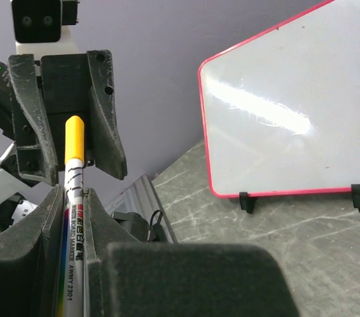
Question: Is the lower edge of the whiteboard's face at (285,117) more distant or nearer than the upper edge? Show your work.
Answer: Normal (right, down, forward): x=-0.61, y=-0.07, z=-0.79
Result: nearer

